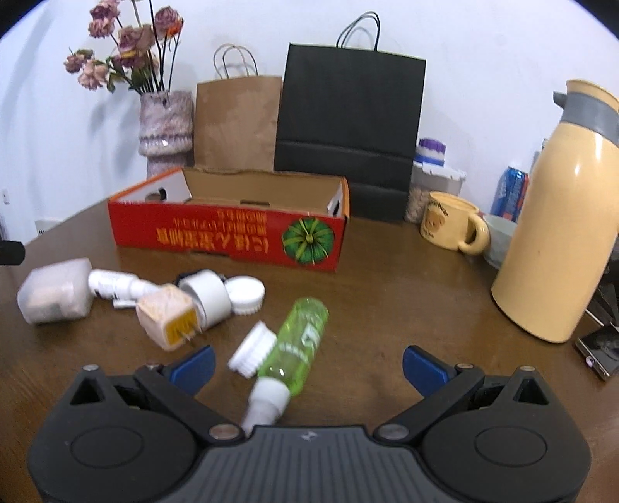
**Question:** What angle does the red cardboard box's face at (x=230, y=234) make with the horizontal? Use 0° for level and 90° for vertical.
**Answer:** 86 degrees

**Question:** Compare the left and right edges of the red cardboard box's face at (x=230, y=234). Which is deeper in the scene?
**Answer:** the left edge

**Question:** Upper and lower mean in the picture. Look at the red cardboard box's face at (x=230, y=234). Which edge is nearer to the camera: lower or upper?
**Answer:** the upper edge

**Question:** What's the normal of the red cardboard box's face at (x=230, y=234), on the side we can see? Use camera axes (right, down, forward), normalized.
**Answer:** x=-0.10, y=0.49, z=-0.87

